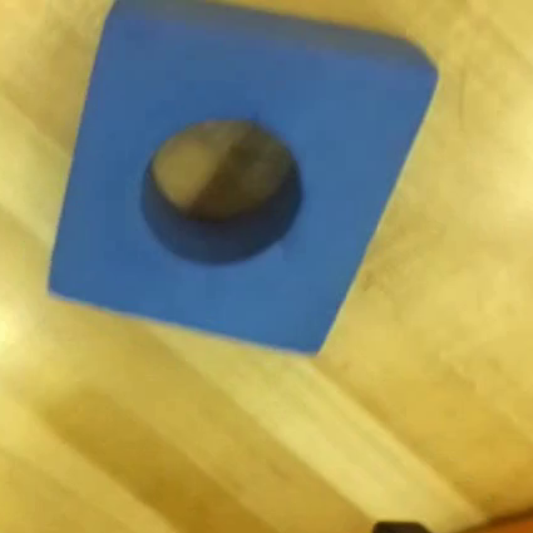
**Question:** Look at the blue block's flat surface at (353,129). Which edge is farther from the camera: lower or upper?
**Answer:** The lower edge.

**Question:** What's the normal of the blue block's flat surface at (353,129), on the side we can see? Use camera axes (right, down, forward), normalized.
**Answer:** (0.03, 0.42, -0.91)

